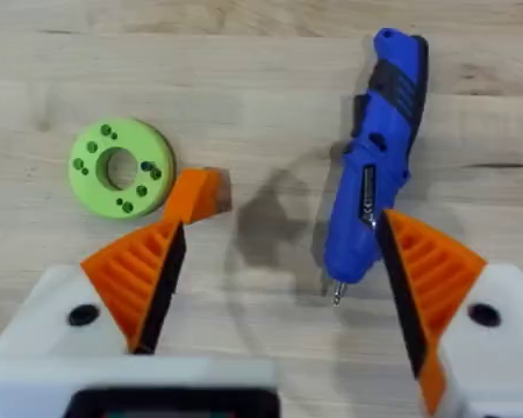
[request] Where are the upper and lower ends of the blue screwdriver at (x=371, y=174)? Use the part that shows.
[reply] (x=412, y=32) and (x=333, y=304)
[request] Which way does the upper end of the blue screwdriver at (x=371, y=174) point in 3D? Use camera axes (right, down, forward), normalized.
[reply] [0.28, -0.96, -0.03]
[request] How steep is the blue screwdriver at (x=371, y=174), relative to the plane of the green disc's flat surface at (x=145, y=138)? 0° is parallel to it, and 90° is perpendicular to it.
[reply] 3 degrees
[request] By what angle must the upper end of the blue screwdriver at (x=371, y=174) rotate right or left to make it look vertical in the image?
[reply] Turn it left by 16 degrees
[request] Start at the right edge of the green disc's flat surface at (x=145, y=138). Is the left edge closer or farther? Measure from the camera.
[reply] Farther
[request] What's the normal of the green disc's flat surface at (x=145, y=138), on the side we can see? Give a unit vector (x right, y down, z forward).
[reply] [-0.10, 0.06, -0.99]
